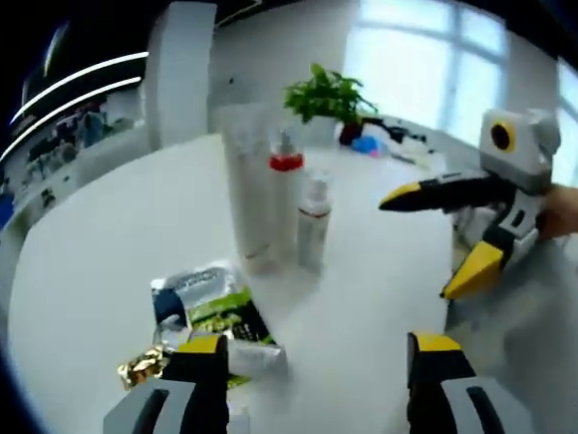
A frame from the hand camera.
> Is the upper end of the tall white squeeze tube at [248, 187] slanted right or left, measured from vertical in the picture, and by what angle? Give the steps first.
Ends: upper [245, 103]; lower [258, 272]
Result: 4 degrees left
